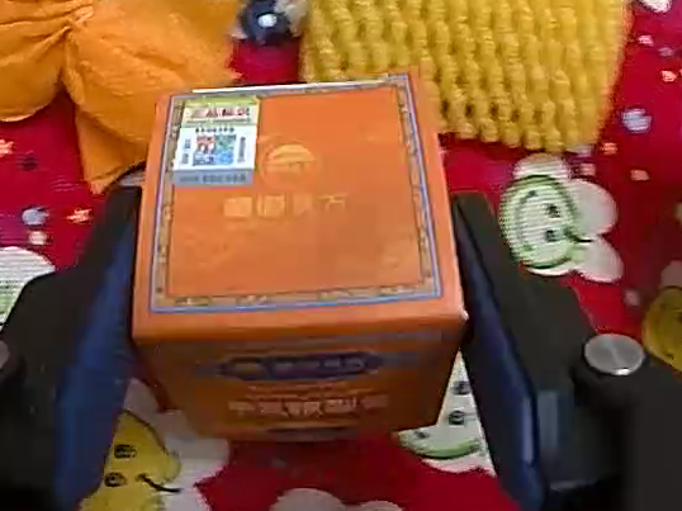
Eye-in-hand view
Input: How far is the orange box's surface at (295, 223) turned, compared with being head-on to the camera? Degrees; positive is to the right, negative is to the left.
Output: -3
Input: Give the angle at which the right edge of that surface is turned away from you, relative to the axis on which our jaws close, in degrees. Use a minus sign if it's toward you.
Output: -3
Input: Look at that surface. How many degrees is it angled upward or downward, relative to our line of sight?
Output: 30° up.
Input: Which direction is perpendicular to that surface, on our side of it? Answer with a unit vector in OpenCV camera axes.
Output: x=0.00, y=-0.47, z=-0.88
